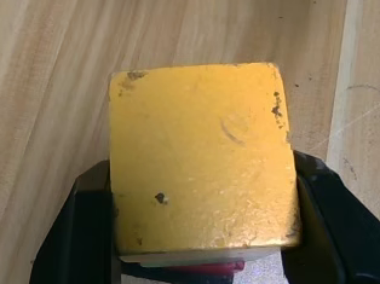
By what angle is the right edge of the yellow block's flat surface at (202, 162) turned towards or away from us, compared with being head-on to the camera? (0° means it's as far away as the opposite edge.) 4° away.
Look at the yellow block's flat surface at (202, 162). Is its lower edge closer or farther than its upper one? Closer.
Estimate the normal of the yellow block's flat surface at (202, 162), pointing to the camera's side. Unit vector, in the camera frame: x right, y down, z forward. (0.04, -0.31, -0.95)
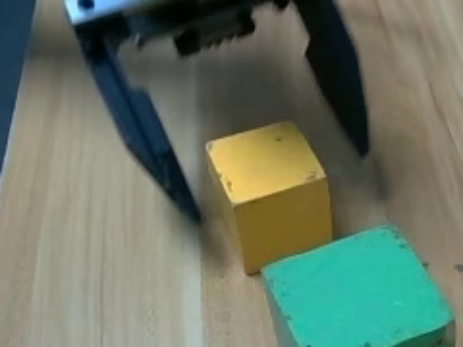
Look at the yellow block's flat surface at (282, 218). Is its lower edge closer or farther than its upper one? Farther.
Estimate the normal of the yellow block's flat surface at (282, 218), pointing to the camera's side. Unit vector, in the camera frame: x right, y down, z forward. (0.23, 0.52, -0.82)
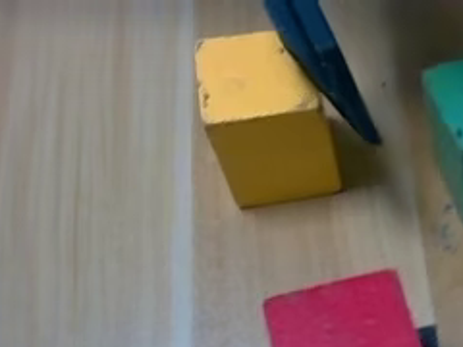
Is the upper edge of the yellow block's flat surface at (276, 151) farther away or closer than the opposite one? Closer.
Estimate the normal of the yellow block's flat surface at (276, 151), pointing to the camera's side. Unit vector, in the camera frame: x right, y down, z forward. (0.08, 0.61, -0.79)
